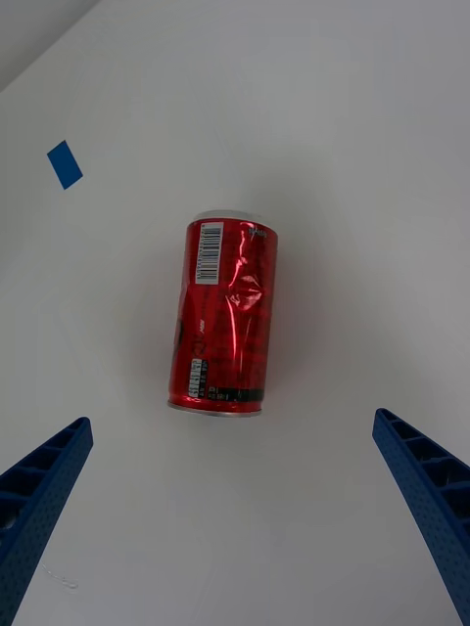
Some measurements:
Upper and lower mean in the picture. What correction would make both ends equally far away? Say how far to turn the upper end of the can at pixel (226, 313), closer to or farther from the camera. Turn it closer to the camera by 6°
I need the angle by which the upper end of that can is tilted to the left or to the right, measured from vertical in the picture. Right by 5°
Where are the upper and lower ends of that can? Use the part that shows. (235, 211) and (216, 414)
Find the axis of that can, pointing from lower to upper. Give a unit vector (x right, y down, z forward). x=0.09, y=-0.99, z=0.10
